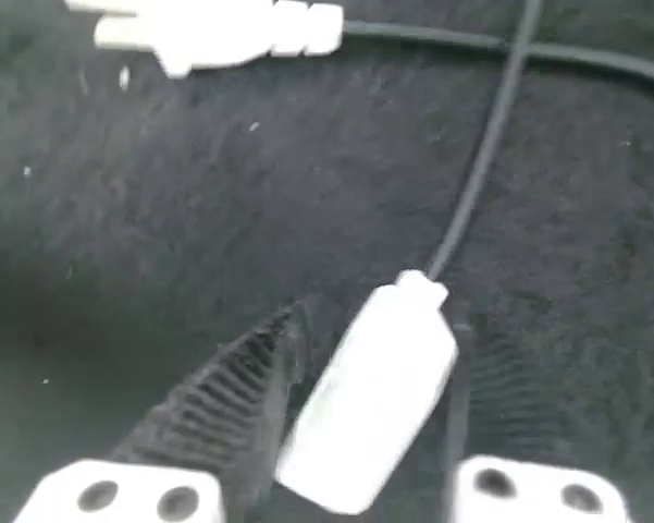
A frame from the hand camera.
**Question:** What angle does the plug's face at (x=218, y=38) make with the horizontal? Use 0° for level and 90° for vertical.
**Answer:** 1°

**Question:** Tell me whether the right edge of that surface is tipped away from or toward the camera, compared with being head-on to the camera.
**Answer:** toward the camera

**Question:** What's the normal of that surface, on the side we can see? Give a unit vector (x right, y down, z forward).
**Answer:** x=-0.07, y=0.29, z=-0.95

